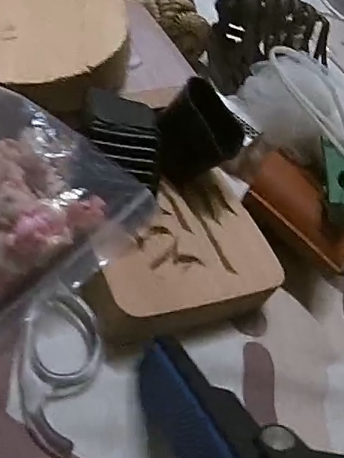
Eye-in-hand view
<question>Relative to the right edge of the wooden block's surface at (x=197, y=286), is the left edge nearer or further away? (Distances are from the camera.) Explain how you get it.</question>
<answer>Normal (right, down, forward): [0.37, -0.65, -0.67]
Result: Nearer.</answer>
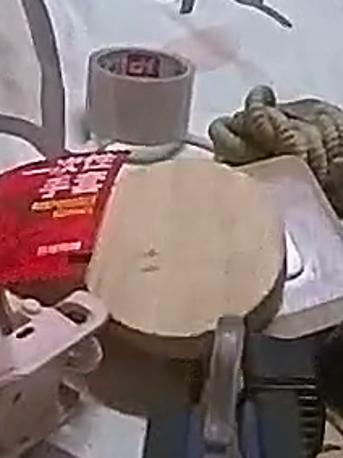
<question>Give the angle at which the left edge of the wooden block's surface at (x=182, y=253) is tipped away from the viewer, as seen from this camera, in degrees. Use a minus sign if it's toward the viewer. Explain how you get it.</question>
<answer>Normal (right, down, forward): [-0.11, -0.54, -0.84]
Result: 7</answer>
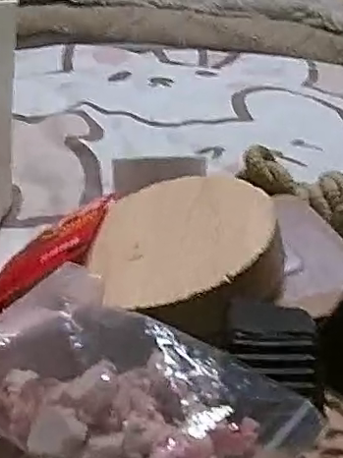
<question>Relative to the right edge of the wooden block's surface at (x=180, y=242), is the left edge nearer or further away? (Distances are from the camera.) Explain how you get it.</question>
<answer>Normal (right, down, forward): [-0.28, -0.77, -0.57]
Result: Further away.</answer>
